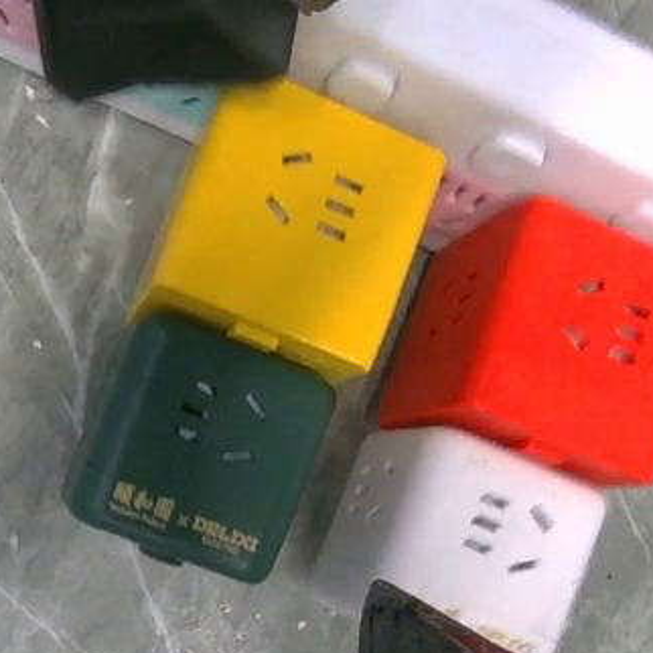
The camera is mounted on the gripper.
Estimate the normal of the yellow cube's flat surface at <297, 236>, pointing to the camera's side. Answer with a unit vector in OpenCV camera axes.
x=0.32, y=-0.13, z=-0.94
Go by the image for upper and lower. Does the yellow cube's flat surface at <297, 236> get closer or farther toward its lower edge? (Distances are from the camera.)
closer
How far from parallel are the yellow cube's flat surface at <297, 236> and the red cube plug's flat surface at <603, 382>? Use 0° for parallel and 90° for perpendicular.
0°
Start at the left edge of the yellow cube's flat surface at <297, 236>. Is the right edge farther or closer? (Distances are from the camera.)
farther
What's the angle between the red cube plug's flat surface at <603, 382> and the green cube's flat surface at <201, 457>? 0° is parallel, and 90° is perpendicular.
3°
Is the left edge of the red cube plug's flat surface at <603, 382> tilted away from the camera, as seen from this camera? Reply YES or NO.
NO
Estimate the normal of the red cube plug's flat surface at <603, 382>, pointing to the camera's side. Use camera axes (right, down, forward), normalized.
x=0.32, y=-0.13, z=-0.94
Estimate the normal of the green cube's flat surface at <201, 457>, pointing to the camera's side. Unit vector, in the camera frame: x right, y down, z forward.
x=0.31, y=-0.09, z=-0.95
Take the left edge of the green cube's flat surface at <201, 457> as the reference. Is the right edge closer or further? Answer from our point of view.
further
